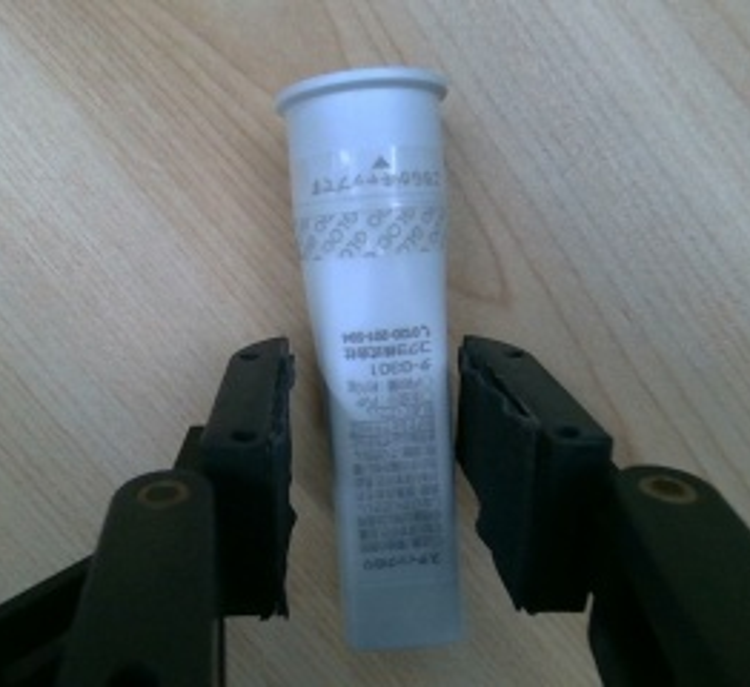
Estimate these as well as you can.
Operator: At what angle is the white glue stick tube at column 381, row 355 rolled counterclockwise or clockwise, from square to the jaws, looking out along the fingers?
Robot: 6° counterclockwise
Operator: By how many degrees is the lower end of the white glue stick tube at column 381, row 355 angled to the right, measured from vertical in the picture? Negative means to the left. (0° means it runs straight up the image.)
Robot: 5
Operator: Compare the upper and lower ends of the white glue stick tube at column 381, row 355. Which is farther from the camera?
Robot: the lower end
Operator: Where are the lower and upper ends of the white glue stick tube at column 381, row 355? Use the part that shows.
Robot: column 405, row 646 and column 357, row 70
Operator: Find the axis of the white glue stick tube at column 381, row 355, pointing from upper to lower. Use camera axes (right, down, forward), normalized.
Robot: (0.08, 0.98, 0.19)
